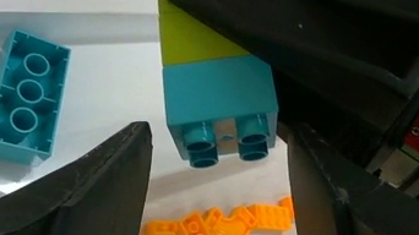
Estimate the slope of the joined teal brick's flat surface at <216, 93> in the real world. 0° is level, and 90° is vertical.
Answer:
44 degrees
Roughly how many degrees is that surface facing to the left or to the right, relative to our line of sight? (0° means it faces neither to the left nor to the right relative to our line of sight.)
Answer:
To the left by 7 degrees
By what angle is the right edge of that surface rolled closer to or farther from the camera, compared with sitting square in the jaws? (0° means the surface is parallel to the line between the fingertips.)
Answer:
Closer to the camera by 3 degrees
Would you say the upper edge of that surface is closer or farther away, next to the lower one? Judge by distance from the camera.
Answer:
Farther away
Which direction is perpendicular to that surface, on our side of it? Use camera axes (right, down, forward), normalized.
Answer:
(-0.13, -0.34, -0.93)
